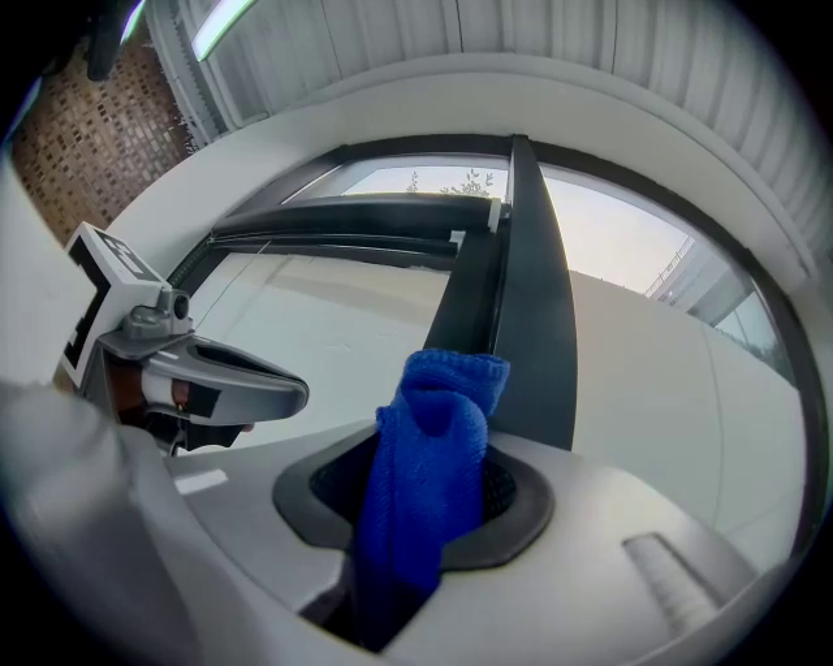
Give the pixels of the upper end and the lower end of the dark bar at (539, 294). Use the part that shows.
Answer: (512, 138) and (530, 445)
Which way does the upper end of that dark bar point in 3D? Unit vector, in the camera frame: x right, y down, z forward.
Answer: (0.32, -0.84, 0.44)
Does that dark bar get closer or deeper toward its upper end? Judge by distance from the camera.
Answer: deeper
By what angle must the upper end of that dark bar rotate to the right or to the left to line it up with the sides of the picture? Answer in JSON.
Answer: {"turn": "right", "degrees": 3}
